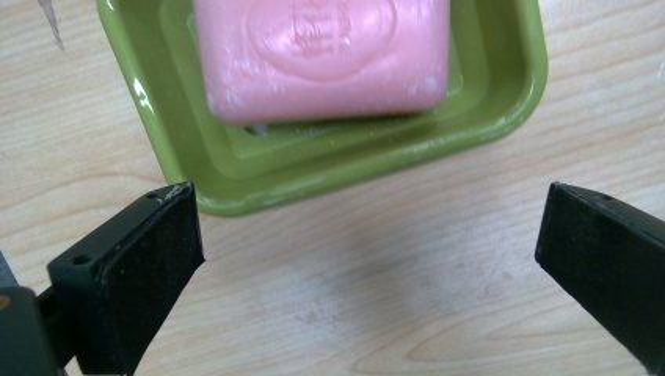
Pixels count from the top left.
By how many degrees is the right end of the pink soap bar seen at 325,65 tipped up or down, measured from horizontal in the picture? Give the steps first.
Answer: Ends: right 448,60; left 202,72
Result: up by 3 degrees
